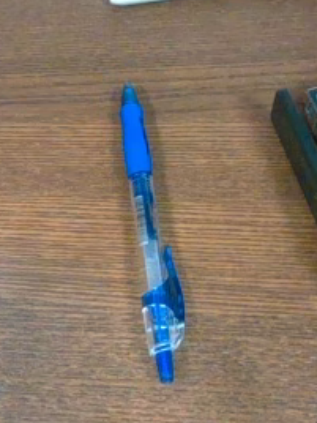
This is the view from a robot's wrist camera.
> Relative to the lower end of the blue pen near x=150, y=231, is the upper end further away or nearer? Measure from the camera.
Further away.
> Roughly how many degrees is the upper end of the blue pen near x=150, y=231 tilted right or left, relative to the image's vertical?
Left by 10 deg.
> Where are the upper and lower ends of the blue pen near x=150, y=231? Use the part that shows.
x=125, y=84 and x=175, y=381
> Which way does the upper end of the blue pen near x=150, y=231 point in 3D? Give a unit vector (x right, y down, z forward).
[-0.16, -0.86, 0.48]
